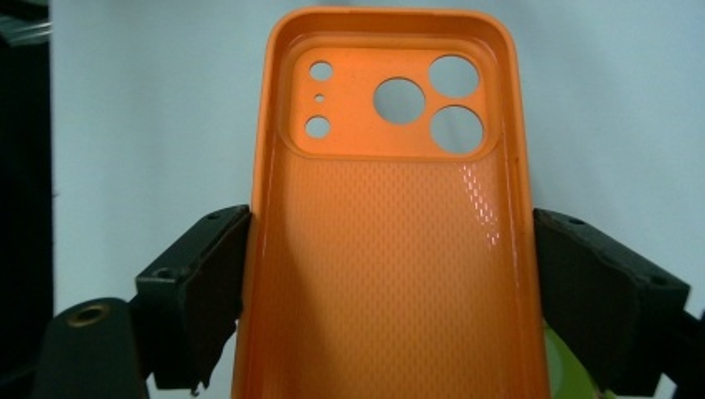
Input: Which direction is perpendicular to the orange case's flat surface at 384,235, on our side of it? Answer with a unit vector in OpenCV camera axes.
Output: (-0.02, -0.21, -0.98)
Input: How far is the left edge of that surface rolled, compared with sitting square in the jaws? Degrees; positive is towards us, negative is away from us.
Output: -2
